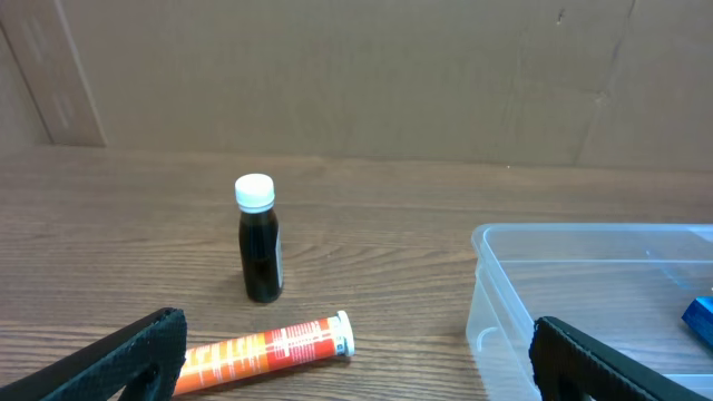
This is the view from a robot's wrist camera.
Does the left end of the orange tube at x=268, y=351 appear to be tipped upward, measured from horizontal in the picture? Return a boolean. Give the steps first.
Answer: Ends: left x=172, y=373; right x=352, y=332
Result: false
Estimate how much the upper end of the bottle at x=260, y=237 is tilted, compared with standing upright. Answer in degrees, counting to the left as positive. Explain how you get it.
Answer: Ends: upper x=253, y=173; lower x=267, y=302
Axis, lower to upper (right, down, forward): x=0.02, y=-0.92, z=-0.40
Up: x=0.04, y=-0.87, z=-0.50
Result: -1
